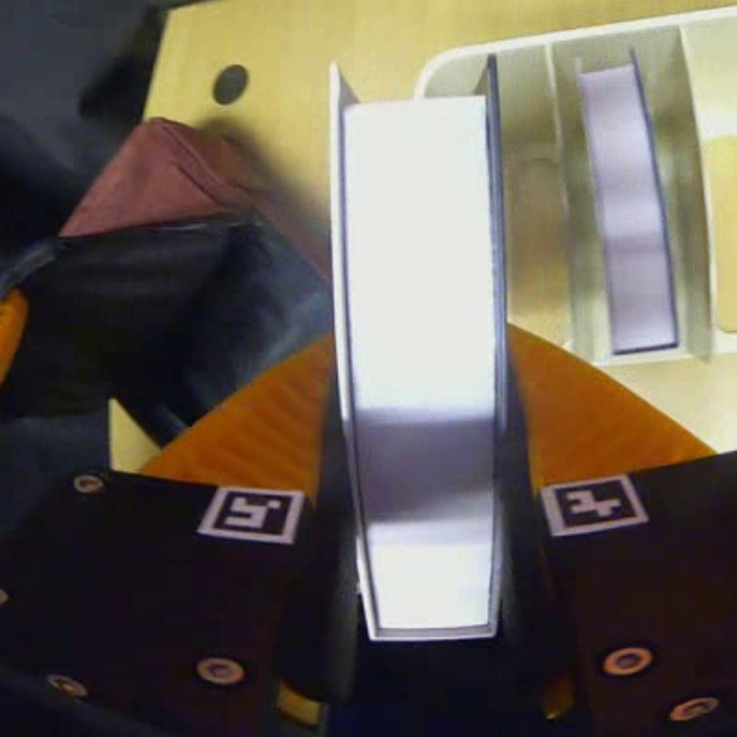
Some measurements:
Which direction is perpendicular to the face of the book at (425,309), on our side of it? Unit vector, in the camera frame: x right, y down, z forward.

x=-0.17, y=0.25, z=-0.95

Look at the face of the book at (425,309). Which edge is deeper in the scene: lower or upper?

lower

